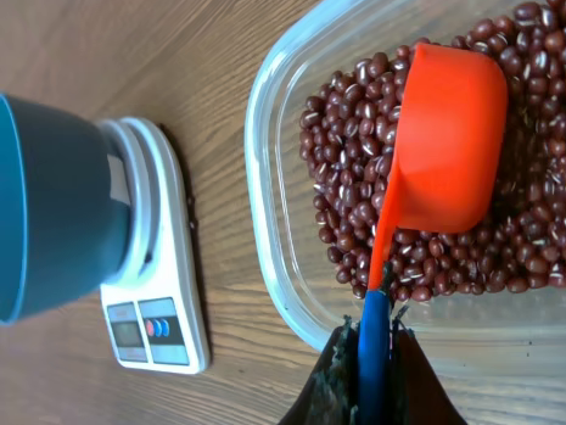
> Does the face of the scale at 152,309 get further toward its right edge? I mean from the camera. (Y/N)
N
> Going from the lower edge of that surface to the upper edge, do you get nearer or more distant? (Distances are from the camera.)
Nearer.
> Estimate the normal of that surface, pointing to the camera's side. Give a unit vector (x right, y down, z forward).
[-0.75, 0.14, -0.65]
